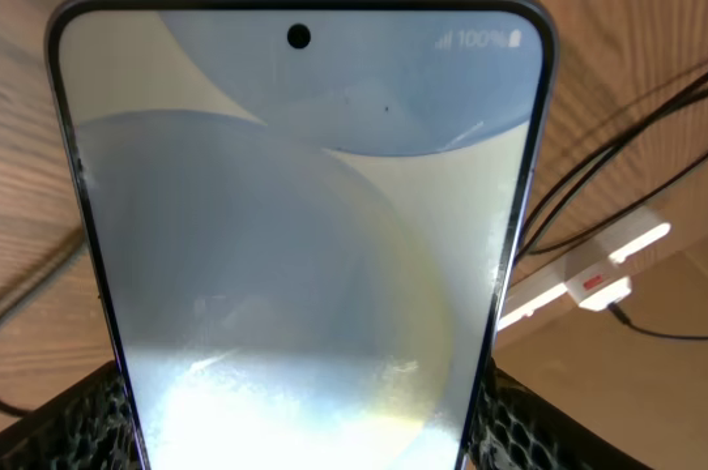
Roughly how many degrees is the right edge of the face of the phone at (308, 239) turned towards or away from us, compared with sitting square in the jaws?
Towards us by 1°

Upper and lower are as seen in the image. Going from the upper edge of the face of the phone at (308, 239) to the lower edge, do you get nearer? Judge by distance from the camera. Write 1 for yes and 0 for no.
0

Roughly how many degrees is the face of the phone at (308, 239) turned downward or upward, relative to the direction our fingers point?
Upward by 2°

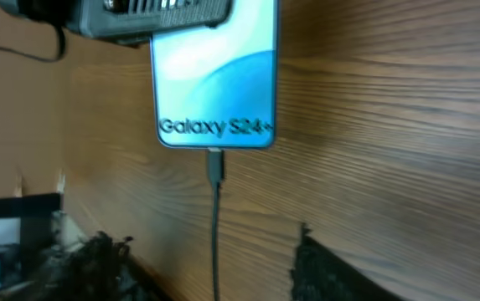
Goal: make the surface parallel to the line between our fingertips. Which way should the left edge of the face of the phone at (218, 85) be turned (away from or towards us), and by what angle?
Turn it towards us by 12°

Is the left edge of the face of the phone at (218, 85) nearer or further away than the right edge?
Further away

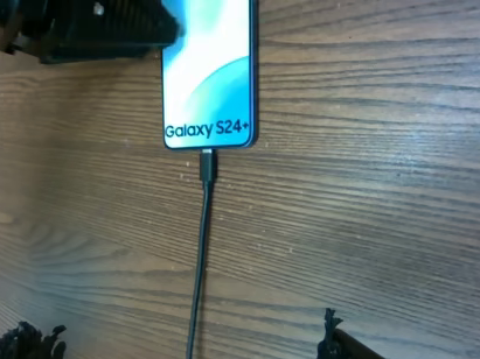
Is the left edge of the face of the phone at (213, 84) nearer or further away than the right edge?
Further away

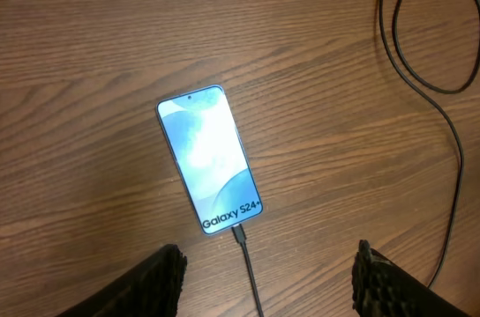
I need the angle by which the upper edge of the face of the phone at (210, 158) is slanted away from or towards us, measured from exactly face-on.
Towards us by 3°

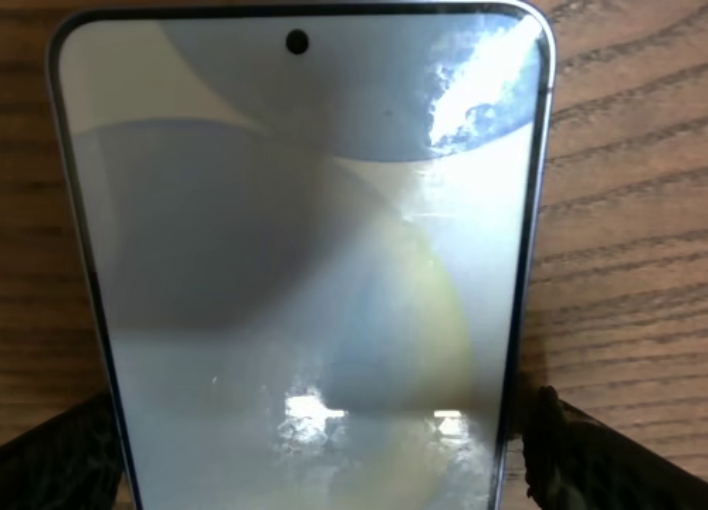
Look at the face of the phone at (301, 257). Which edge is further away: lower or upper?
The lower edge

